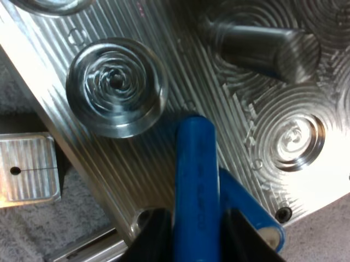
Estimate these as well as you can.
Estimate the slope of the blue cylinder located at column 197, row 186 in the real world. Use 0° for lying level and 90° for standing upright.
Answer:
65°
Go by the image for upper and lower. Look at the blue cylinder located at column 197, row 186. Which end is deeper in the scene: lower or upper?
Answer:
upper
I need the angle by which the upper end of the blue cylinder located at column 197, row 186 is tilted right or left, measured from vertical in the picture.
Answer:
left by 2°
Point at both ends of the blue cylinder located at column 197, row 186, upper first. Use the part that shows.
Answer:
column 195, row 116 and column 199, row 261
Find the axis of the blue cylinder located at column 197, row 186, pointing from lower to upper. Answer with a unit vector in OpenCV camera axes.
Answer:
x=0.03, y=-0.64, z=0.77
